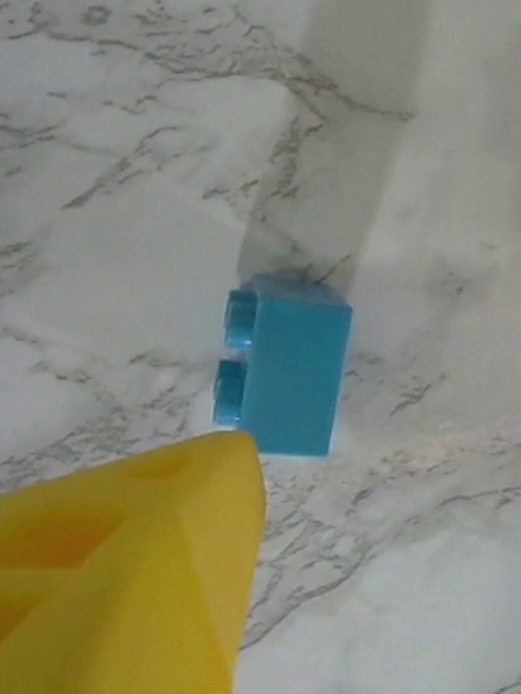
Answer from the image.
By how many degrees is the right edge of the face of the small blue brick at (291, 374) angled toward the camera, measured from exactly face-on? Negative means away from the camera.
-5

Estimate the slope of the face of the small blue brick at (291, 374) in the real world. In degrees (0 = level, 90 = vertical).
1 degree

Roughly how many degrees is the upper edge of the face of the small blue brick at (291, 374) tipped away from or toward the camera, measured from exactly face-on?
15 degrees toward the camera

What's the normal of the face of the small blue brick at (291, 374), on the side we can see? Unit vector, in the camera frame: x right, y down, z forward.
[0.04, 0.23, -0.97]

